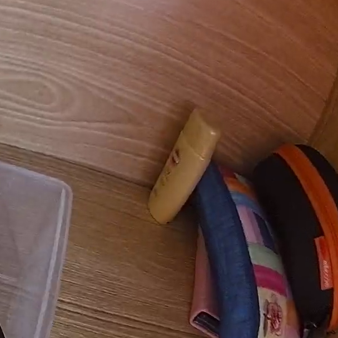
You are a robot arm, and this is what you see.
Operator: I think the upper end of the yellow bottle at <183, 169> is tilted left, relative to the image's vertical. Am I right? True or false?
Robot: false
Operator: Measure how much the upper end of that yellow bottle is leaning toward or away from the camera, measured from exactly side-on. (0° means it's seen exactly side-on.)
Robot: 24 degrees toward
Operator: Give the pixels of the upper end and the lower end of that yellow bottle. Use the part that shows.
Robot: <208, 117> and <155, 219>
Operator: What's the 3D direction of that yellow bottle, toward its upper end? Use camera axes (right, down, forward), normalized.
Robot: x=0.46, y=-0.79, z=-0.42
